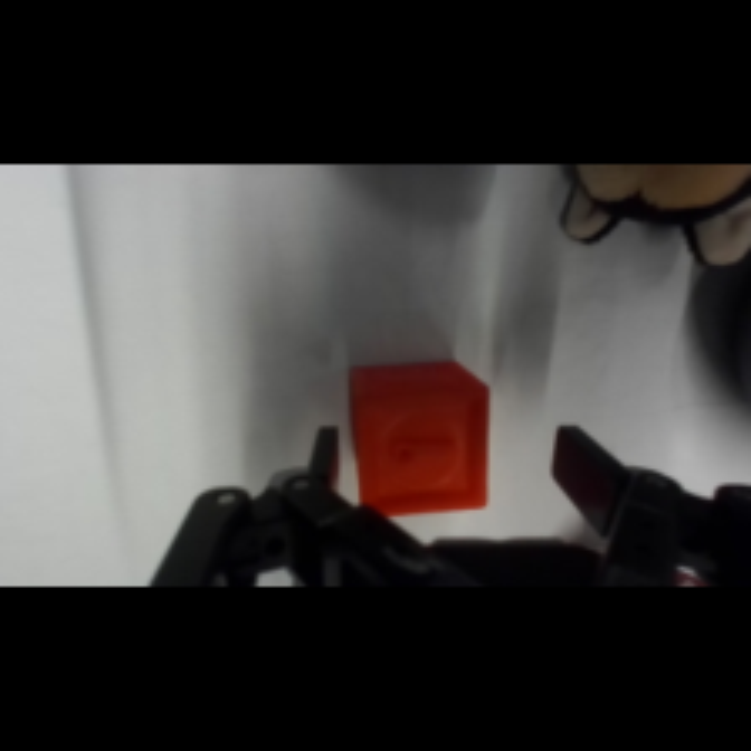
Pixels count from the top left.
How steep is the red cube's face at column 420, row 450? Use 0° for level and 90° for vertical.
1°
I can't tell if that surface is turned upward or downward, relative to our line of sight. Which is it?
Downward
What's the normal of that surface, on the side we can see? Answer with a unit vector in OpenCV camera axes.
x=0.06, y=0.24, z=-0.97
